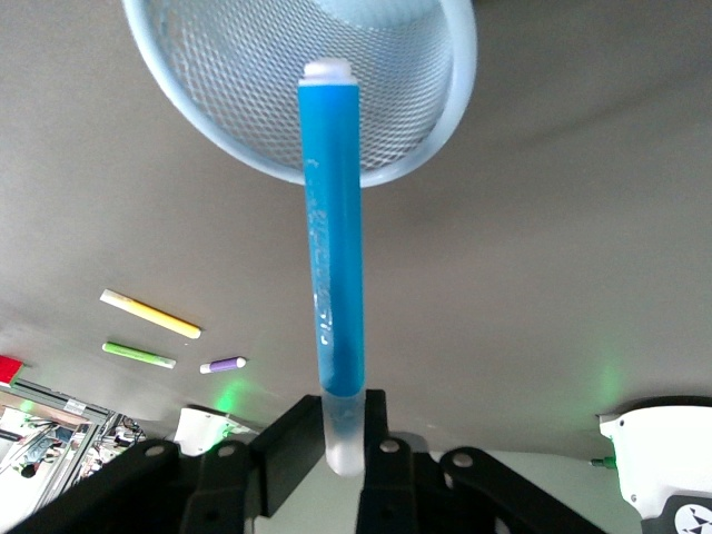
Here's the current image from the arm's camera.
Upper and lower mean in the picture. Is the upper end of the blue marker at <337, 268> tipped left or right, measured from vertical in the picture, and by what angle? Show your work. Ends: upper <327, 59>; lower <346, 475>
Result: 3 degrees left
